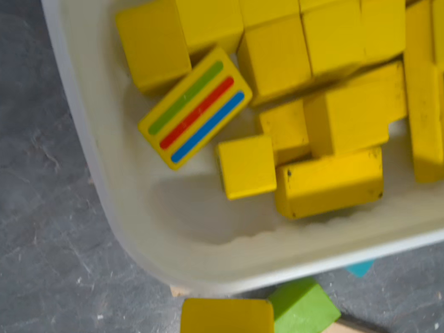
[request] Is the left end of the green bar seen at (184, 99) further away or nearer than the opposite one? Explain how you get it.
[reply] Ends: left (149, 133); right (222, 62)
Axis, right to left (right, down, forward): (-0.76, 0.65, -0.11)
Result: nearer
